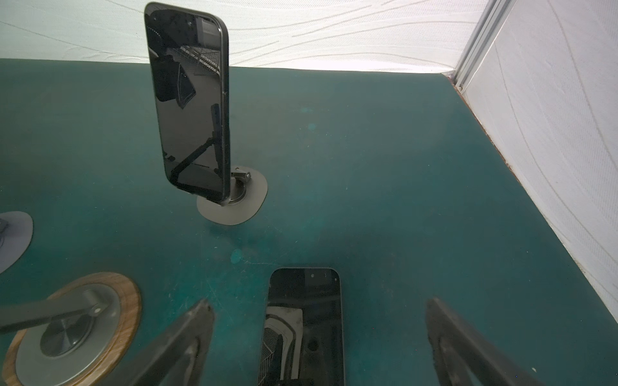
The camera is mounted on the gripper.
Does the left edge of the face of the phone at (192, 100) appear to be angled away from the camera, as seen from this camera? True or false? true
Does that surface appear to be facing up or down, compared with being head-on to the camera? down
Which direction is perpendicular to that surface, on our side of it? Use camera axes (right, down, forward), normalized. [-0.29, 0.43, -0.86]
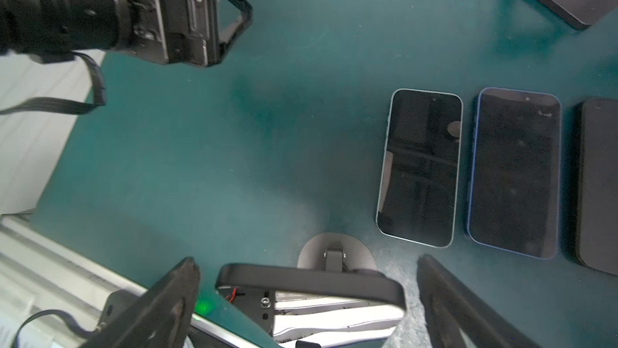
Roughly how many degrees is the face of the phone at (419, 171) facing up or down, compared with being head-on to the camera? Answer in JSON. {"direction": "up", "degrees": 6}
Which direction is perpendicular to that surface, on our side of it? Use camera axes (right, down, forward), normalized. [-0.17, -0.08, -0.98]
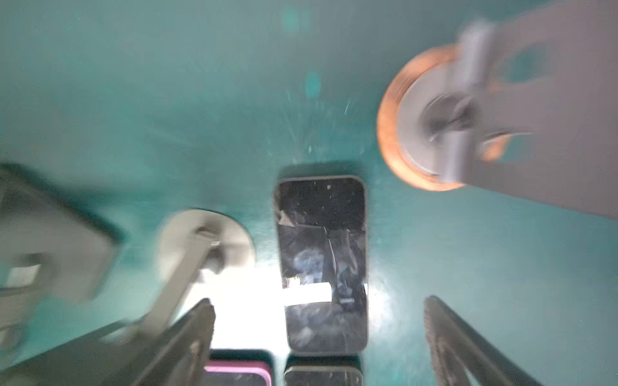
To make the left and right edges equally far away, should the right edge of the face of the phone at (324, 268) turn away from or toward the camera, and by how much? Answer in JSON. {"turn": "away", "degrees": 1}
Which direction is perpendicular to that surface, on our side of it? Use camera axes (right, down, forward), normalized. [-0.08, 0.20, -0.98]
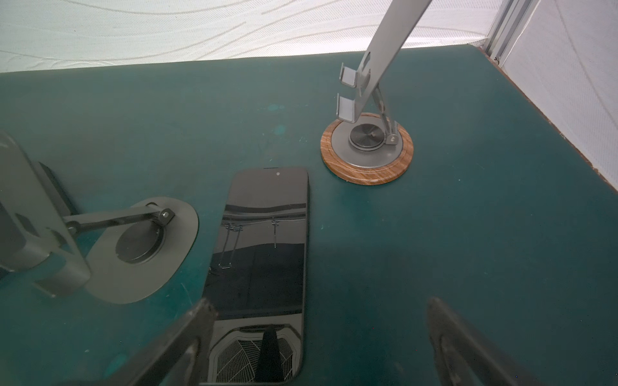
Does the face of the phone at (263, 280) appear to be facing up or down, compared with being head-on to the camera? up
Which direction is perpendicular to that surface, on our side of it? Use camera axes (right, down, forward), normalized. [-0.08, -0.59, -0.81]
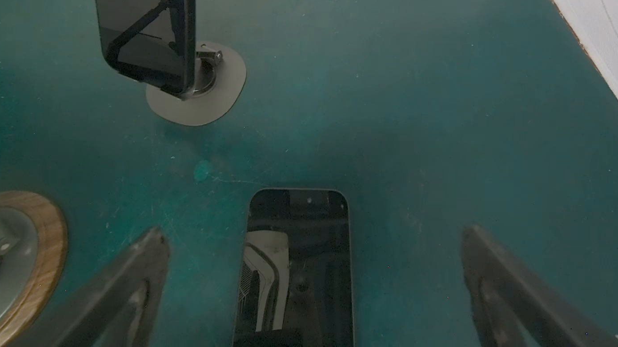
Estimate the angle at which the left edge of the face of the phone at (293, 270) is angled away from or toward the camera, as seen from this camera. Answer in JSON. {"direction": "none", "degrees": 0}
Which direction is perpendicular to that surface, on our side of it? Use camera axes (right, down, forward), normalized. [0.04, -0.32, -0.95]
